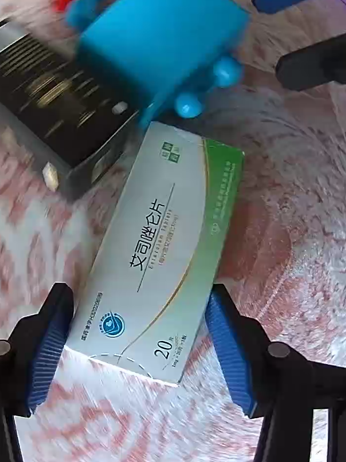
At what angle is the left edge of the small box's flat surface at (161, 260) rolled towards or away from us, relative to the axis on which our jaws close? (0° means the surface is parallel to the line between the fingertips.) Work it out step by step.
Normal (right, down, forward): [0.22, -0.18, -0.96]
Line between the fingertips: [0.99, 0.00, 0.13]
Result: towards by 5 degrees
